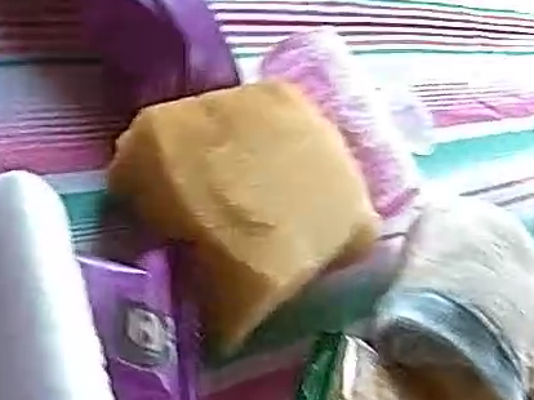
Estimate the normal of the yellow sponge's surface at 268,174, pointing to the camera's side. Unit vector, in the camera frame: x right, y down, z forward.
(0.52, -0.52, -0.67)
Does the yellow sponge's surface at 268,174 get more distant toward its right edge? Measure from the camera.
Yes
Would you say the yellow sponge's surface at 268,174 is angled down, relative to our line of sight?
No
